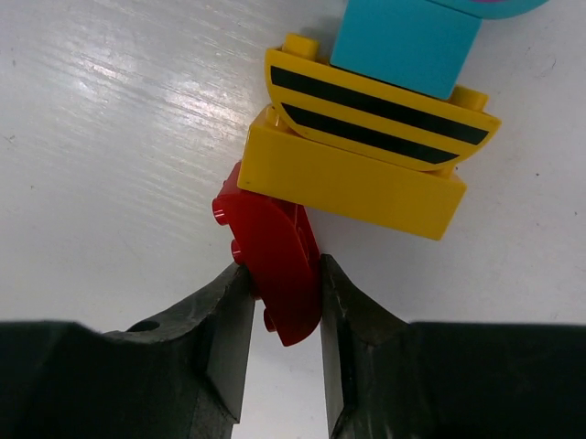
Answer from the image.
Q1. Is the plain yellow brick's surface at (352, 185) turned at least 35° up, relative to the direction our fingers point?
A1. no

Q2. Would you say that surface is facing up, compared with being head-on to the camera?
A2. no

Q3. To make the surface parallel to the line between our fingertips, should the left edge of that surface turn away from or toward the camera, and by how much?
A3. turn it toward the camera by 1°

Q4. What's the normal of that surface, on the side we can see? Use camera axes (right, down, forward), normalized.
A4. x=-0.05, y=0.45, z=-0.89

